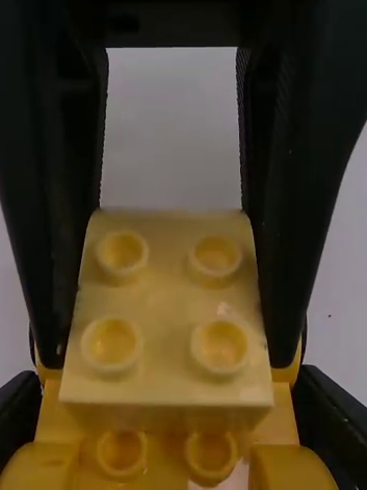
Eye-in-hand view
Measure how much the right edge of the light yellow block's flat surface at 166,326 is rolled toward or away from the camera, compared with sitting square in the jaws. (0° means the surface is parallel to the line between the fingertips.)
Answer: away from the camera by 2°
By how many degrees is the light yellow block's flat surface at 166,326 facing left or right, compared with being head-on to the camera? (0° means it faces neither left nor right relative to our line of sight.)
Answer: right by 2°
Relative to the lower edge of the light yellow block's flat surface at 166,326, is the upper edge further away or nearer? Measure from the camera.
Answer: further away
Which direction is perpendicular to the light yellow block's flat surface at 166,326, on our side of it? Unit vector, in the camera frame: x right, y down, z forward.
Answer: x=0.06, y=-0.54, z=-0.84
